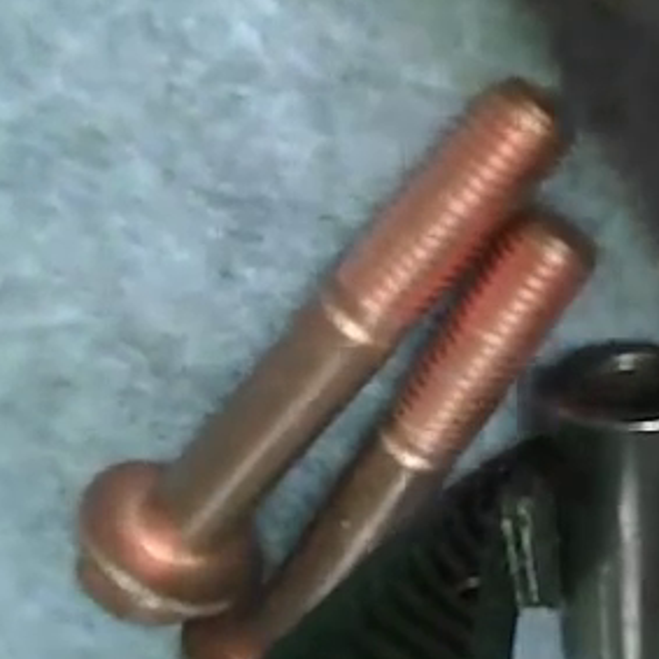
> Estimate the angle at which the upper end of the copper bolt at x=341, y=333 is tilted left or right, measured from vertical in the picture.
Right by 40°.
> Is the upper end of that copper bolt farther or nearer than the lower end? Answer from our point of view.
Nearer.
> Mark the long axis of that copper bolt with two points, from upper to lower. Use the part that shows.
x=540, y=93 and x=110, y=611
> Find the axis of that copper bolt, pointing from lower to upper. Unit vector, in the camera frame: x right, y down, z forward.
[0.52, -0.68, -0.52]
